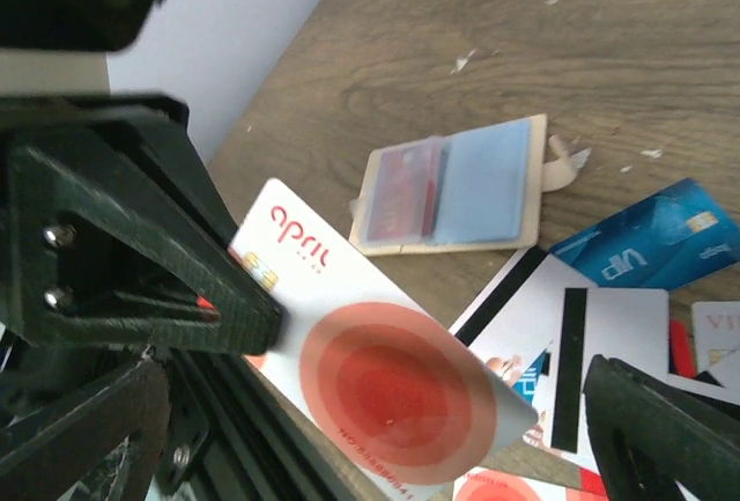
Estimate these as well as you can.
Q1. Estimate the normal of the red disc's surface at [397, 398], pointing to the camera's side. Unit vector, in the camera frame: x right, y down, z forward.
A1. [-0.39, 0.33, -0.86]

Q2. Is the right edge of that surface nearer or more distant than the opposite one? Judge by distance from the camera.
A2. Nearer

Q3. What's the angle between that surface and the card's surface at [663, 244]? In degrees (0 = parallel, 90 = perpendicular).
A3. 47°

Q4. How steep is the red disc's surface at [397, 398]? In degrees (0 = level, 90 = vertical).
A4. 46°

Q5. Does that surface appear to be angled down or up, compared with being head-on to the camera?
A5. Down

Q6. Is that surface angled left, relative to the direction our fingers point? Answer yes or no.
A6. Yes

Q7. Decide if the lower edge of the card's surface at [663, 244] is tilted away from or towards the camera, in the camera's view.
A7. Towards

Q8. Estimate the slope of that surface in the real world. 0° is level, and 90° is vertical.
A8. 0°

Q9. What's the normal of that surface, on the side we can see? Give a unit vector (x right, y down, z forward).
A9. [-0.59, -0.42, -0.69]

